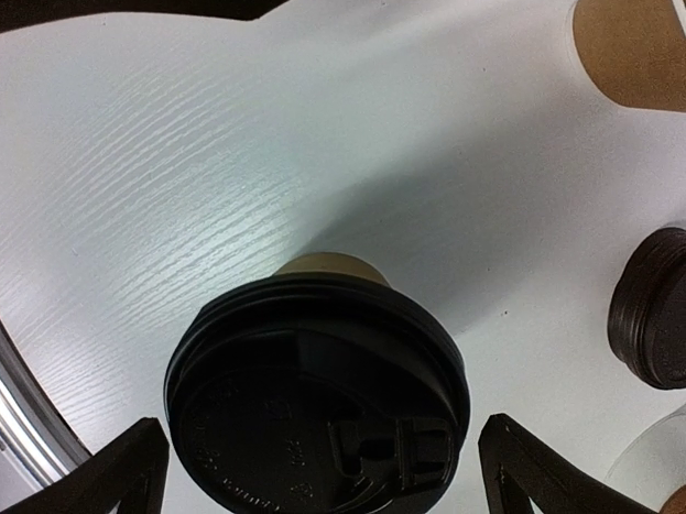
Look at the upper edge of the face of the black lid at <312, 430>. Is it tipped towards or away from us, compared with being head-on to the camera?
towards

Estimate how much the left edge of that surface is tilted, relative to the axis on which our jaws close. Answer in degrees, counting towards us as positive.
-5

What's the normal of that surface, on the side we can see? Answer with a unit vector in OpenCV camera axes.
(-0.04, 0.27, -0.96)

